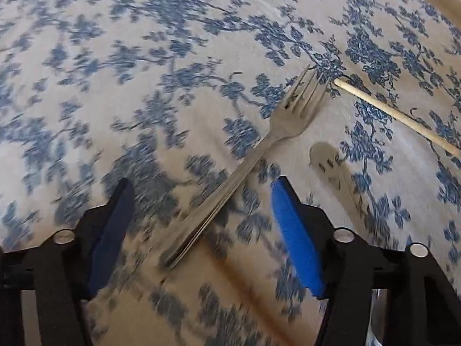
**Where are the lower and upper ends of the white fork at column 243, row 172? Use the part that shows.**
column 156, row 262 and column 322, row 74

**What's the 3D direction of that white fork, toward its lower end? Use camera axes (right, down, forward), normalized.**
(-0.65, 0.72, -0.25)

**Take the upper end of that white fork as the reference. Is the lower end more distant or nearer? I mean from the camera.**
Nearer

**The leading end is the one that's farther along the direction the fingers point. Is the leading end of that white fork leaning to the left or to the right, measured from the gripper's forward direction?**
To the right

